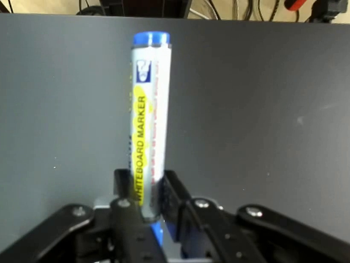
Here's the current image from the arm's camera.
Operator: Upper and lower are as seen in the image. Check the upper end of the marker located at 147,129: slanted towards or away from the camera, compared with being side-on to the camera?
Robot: Towards
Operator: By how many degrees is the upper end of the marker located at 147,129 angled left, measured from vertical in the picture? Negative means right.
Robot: -1
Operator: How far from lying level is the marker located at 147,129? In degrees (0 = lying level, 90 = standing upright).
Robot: 22°
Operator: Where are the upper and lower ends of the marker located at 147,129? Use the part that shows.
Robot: 149,31 and 146,221
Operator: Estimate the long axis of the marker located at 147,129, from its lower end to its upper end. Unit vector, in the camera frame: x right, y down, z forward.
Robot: (0.03, -0.97, -0.23)
